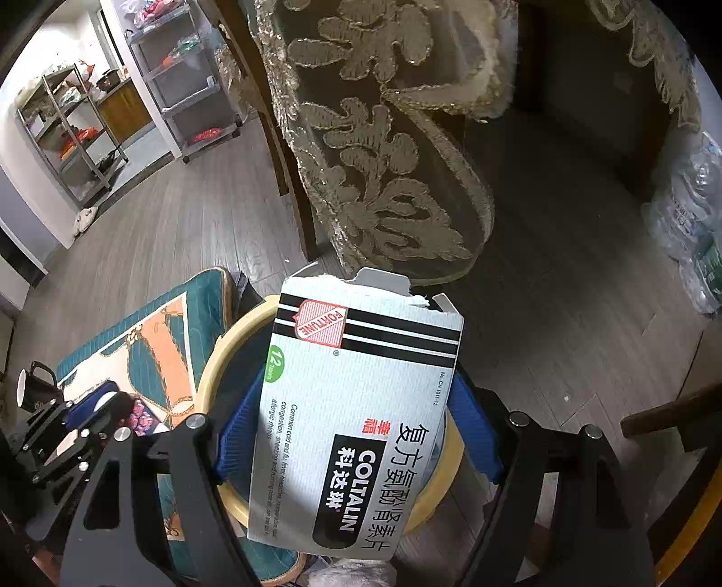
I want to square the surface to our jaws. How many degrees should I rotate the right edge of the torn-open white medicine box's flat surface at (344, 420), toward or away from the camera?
Turn it 5 deg toward the camera.
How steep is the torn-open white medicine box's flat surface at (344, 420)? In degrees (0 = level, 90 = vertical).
27 deg.
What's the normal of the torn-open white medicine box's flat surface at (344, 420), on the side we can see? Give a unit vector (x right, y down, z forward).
(0.10, -0.13, -0.99)
